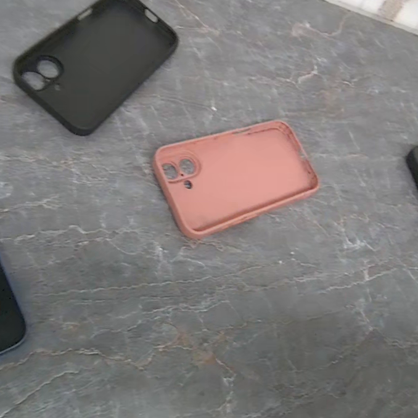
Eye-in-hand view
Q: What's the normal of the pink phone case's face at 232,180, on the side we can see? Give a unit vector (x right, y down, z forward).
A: [0.38, -0.48, -0.79]
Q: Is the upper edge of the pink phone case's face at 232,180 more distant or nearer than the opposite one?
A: More distant.
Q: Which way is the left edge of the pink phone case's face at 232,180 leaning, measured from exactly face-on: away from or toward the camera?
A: Toward.
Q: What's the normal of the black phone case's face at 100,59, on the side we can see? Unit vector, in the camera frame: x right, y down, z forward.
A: [0.38, -0.48, -0.79]
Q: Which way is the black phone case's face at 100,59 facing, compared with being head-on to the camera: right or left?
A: Right.
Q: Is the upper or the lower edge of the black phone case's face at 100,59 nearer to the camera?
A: Lower.
